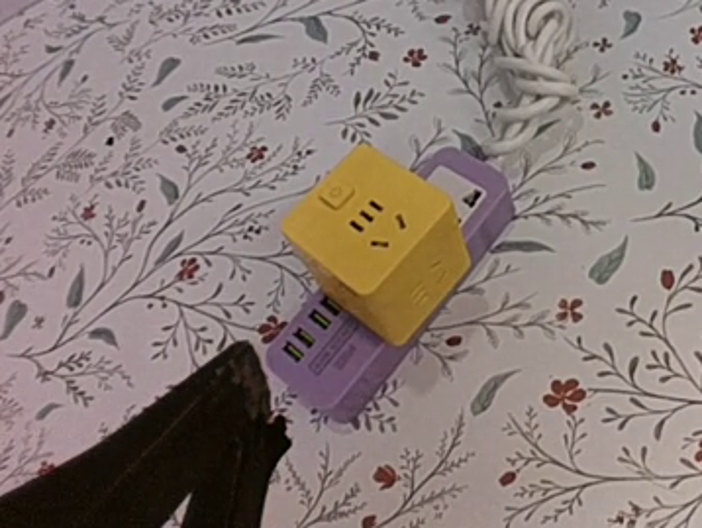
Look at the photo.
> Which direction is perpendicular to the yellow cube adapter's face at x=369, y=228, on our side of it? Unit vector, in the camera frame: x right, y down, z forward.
(-0.27, -0.46, -0.84)
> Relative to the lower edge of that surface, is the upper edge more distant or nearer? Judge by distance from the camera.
more distant
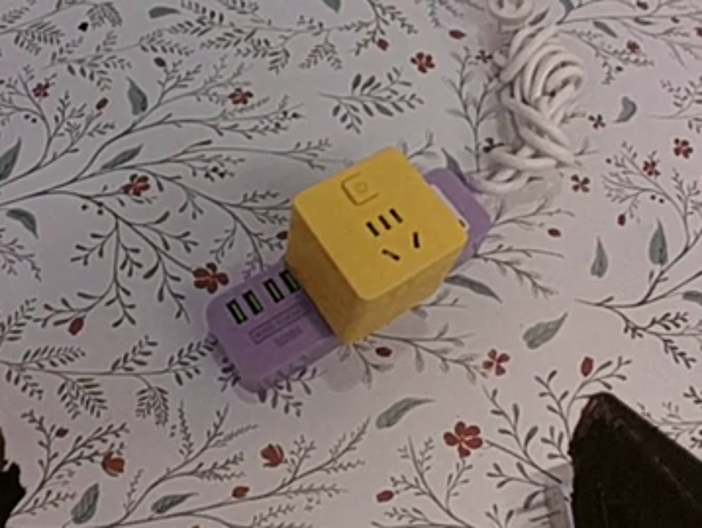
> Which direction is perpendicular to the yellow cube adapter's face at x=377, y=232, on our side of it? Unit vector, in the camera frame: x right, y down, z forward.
(0.13, -0.41, -0.90)
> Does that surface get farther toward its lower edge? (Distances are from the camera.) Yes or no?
no
